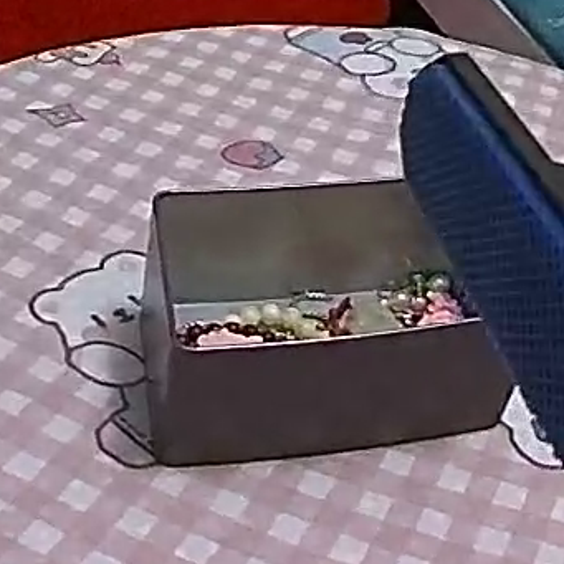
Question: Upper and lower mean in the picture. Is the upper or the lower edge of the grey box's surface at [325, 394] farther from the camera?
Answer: the lower edge

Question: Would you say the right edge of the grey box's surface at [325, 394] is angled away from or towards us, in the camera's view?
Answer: away from us

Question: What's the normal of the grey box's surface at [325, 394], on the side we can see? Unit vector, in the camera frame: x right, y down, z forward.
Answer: x=0.20, y=0.65, z=-0.73

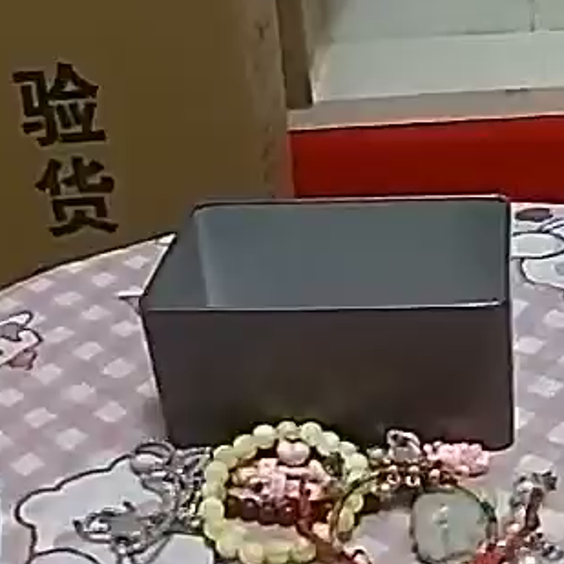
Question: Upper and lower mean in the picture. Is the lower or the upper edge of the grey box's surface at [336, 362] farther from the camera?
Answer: the lower edge

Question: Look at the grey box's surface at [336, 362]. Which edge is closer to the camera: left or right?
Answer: the right edge

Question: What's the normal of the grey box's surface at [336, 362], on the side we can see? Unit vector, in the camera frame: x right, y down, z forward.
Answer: x=-0.17, y=0.49, z=-0.86

